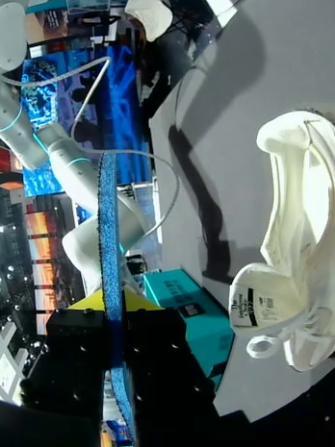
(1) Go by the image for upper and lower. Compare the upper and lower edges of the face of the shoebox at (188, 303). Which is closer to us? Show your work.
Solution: Normal (right, down, forward): (-0.07, -0.98, -0.21)
Result: lower
